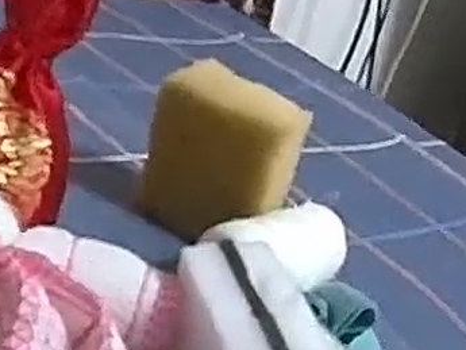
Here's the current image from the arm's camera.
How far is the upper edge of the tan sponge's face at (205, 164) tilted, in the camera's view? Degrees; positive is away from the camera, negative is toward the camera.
-17
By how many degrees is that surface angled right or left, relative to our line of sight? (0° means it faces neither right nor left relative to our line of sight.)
22 degrees left.
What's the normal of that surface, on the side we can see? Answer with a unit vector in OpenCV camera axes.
(-0.33, 0.28, -0.90)
